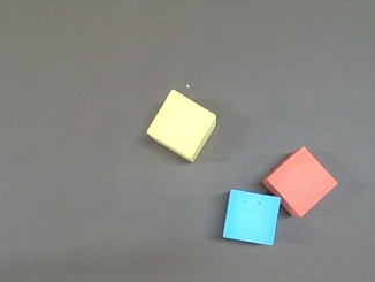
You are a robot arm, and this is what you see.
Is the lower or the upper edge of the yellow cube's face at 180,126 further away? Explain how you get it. Normal (right, down, forward): [-0.07, -0.13, -0.99]
Result: upper
